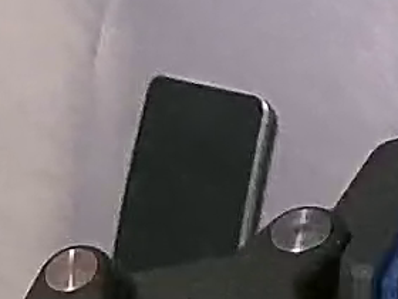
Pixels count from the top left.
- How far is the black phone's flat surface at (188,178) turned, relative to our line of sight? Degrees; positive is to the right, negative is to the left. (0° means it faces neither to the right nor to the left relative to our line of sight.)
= -30
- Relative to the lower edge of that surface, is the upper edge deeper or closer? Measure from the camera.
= deeper
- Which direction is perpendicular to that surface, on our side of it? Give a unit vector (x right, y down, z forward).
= x=-0.47, y=-0.27, z=-0.84
